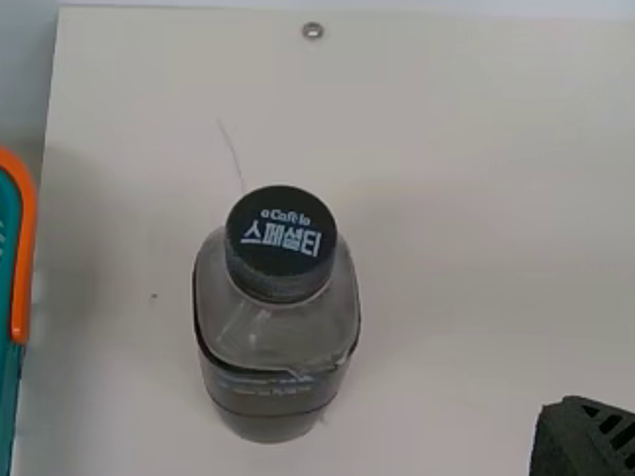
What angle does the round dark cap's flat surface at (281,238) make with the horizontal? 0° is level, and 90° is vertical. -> 1 degree
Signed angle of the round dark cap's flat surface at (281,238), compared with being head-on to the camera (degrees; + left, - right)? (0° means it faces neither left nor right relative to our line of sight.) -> -3
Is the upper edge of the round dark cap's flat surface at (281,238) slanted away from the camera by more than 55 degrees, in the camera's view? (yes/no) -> no
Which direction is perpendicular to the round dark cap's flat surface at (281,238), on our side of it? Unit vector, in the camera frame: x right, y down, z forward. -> (0.08, -0.52, -0.85)
